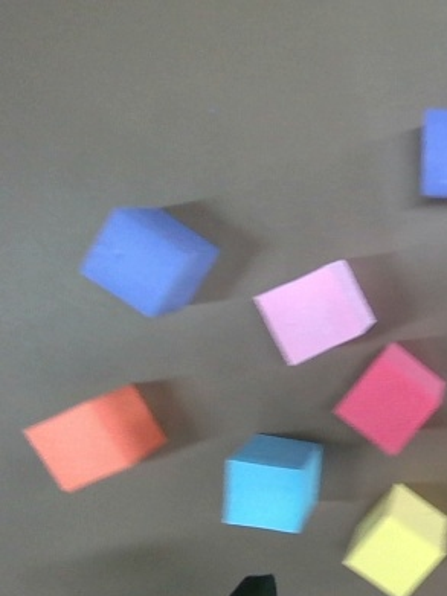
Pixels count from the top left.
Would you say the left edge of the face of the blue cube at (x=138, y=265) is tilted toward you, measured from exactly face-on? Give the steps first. Normal (right, down, forward): x=-0.40, y=0.13, z=-0.91
Result: no
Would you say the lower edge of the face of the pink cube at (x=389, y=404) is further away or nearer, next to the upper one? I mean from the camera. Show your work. Normal (right, down, forward): x=-0.41, y=0.15, z=-0.90
Result: further away
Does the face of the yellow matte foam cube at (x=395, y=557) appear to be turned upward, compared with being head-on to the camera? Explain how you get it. Normal (right, down, forward): x=-0.42, y=0.12, z=-0.90
Result: no
